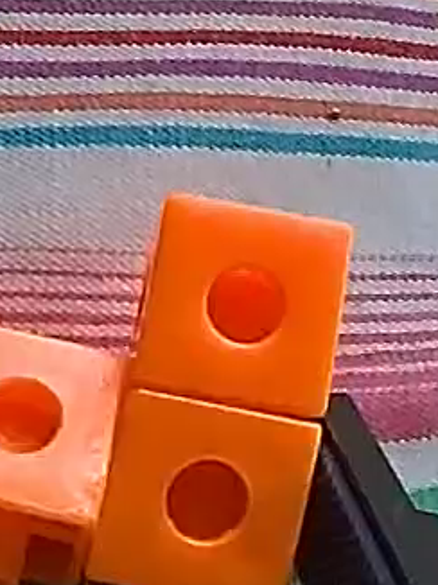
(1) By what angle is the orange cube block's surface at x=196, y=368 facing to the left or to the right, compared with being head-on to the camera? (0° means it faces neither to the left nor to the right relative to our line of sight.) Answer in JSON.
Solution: {"direction": "right", "degrees": 8}
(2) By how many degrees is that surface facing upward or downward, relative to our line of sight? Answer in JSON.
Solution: {"direction": "up", "degrees": 10}
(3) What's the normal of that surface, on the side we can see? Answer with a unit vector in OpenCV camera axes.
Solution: x=0.16, y=-0.24, z=-0.96
